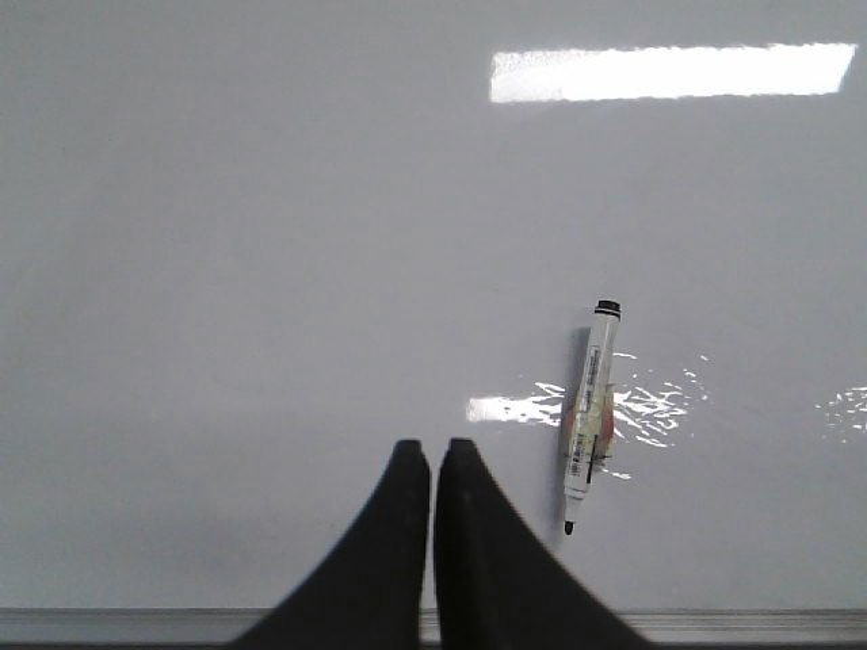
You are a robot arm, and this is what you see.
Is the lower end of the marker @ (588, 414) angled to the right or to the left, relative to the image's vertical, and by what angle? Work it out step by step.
Ends: lower (568, 534); upper (608, 300)
Result: 10 degrees to the left
